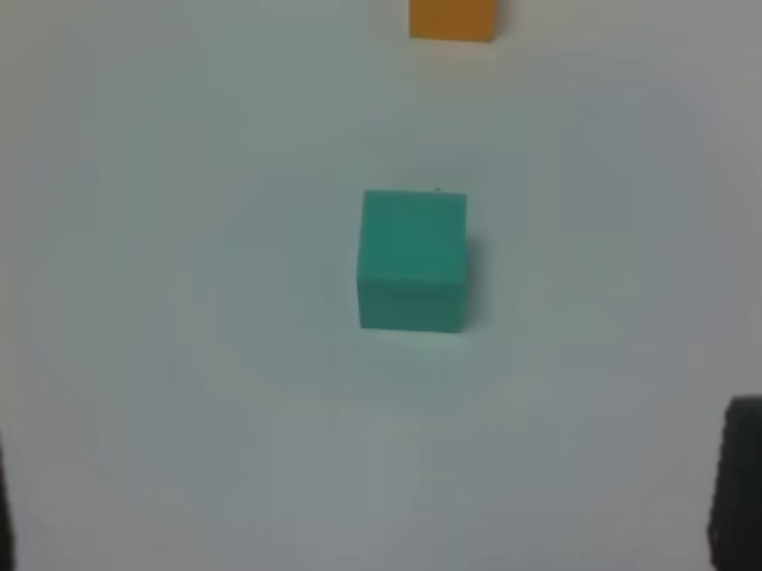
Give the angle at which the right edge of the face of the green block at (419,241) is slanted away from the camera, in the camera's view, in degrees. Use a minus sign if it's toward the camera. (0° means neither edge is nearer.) 3
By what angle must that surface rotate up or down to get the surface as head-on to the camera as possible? turn it 33° down
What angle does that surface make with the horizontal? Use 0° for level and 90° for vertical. 2°
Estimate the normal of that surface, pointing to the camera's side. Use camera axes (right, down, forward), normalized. [0.01, -0.51, -0.86]
